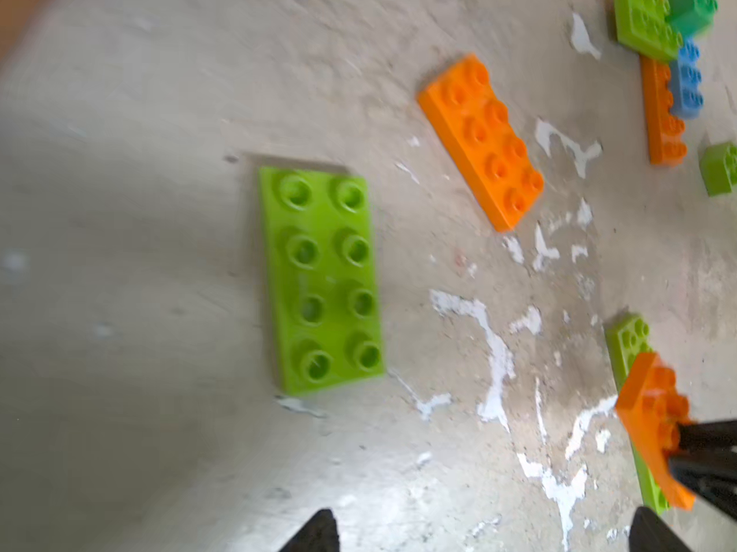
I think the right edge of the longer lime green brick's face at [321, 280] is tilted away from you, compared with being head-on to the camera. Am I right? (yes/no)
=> yes
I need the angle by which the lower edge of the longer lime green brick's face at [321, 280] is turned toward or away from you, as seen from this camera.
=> toward me by 5°
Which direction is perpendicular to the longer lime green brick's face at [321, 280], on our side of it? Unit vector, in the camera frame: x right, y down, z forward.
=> (0.35, -0.10, -0.93)
